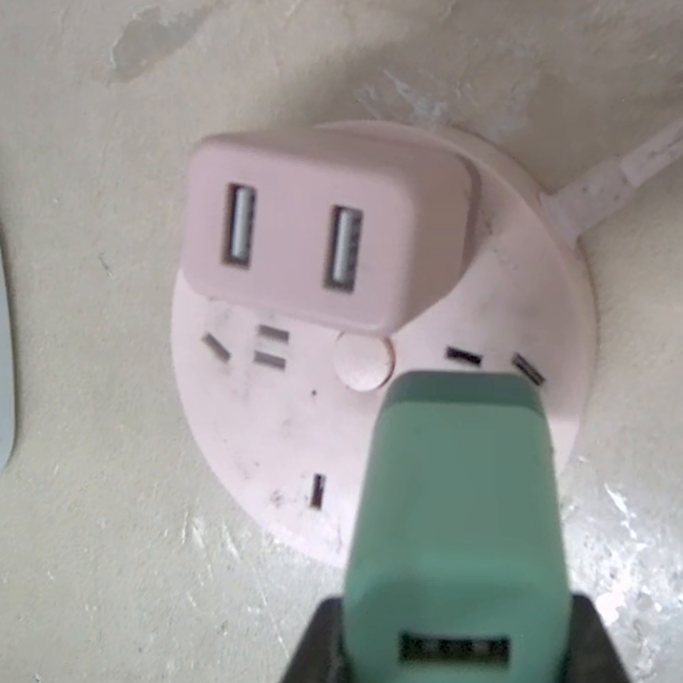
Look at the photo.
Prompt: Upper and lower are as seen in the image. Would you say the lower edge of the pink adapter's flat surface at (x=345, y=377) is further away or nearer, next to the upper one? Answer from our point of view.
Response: further away

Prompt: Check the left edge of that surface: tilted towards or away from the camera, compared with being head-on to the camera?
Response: away from the camera

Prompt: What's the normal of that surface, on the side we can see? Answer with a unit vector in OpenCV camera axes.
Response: [-0.39, 0.26, -0.88]

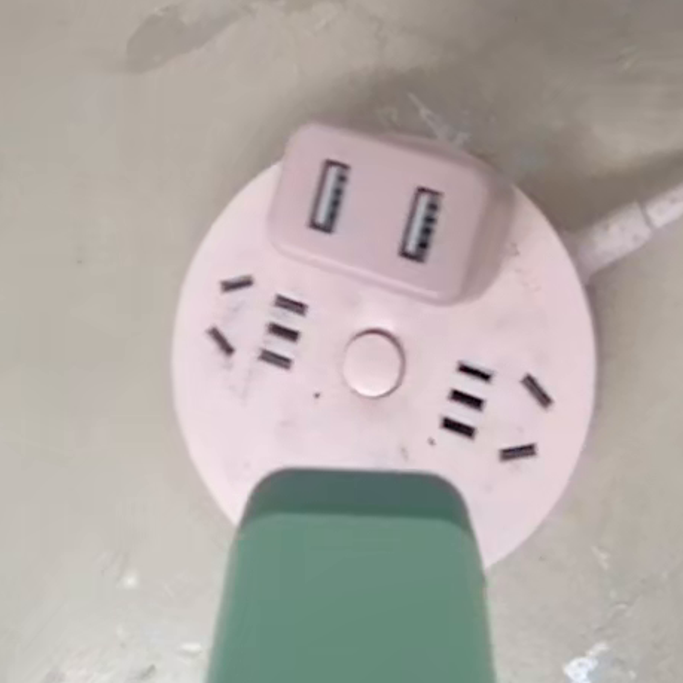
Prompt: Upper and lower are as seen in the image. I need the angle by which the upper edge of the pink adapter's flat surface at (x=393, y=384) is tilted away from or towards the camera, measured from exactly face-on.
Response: 6° towards the camera

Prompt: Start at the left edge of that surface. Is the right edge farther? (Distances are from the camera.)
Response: no

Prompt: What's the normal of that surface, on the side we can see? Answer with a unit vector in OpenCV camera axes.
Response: [-0.24, 0.07, -0.97]

